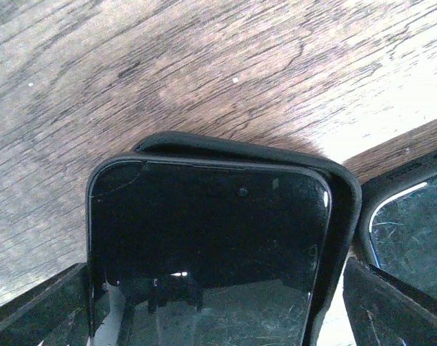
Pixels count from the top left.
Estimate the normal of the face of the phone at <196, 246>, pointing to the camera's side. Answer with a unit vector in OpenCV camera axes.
[0.09, 0.22, -0.97]
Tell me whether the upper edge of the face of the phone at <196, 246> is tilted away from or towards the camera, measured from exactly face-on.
towards
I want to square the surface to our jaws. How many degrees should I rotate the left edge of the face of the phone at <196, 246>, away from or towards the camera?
turn it away from the camera by 6°
